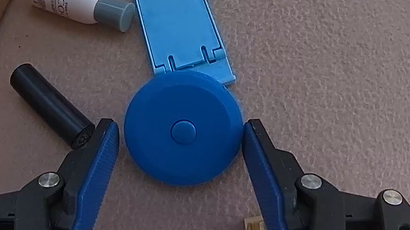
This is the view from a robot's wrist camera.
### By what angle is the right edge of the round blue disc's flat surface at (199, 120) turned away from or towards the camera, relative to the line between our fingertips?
3° towards

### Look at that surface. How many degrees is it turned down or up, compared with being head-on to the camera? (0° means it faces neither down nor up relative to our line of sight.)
8° down

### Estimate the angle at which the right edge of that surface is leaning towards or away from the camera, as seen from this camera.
1° away

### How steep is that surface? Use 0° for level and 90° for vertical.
15°

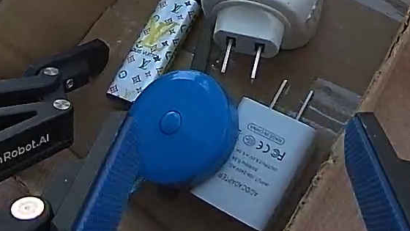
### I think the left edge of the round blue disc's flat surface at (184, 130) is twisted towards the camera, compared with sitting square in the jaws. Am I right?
no

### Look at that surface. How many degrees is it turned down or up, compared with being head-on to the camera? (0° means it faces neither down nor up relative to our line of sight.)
22° up

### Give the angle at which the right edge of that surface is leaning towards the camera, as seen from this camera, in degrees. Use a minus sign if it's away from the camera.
29

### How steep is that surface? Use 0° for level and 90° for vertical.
10°

